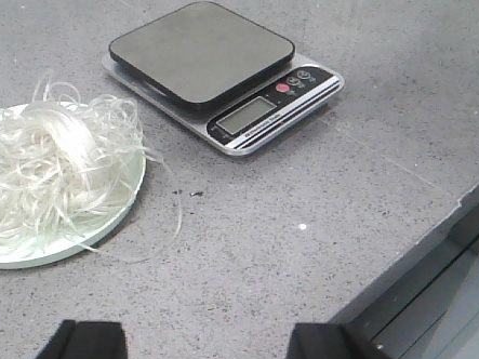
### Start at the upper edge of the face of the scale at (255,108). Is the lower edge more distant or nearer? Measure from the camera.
Nearer.

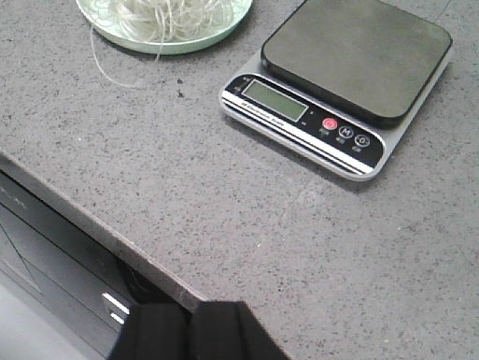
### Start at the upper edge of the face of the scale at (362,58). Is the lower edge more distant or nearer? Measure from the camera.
Nearer.

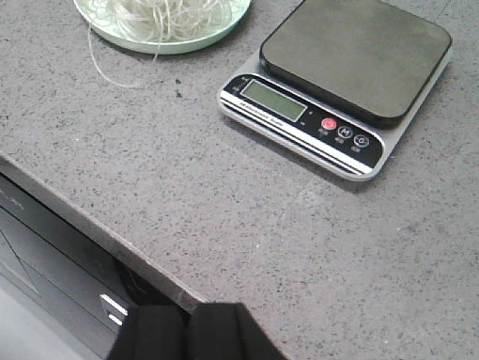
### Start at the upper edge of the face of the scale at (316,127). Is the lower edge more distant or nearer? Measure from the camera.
Nearer.

